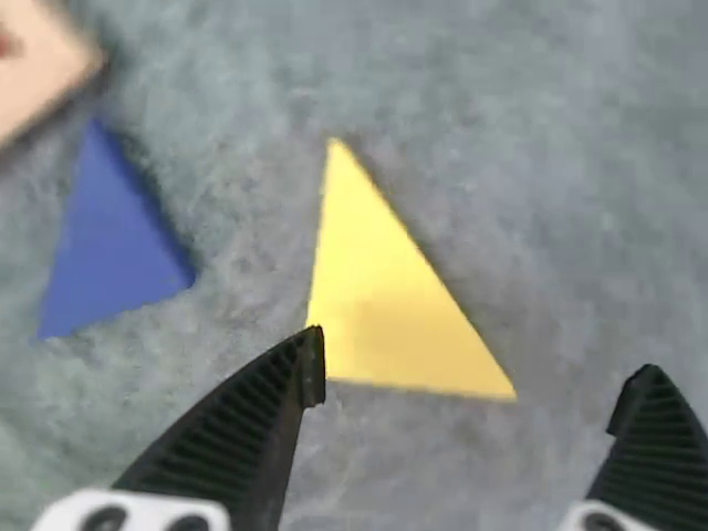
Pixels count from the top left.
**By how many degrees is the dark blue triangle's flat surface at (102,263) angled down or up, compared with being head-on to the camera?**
Down by 33 degrees.

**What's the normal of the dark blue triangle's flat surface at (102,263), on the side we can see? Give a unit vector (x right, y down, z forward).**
(0.07, 0.52, -0.85)

